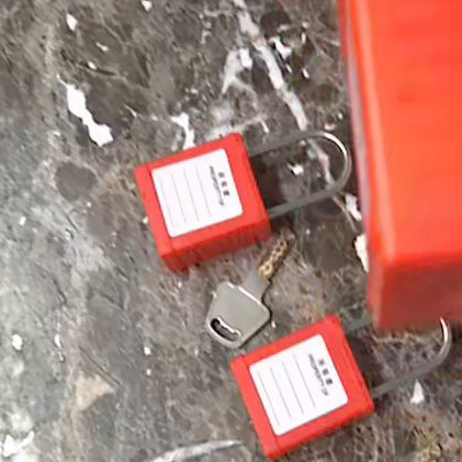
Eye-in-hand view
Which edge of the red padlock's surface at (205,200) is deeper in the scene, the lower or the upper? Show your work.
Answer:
Normal (right, down, forward): x=-0.11, y=-0.33, z=-0.94
Result: upper
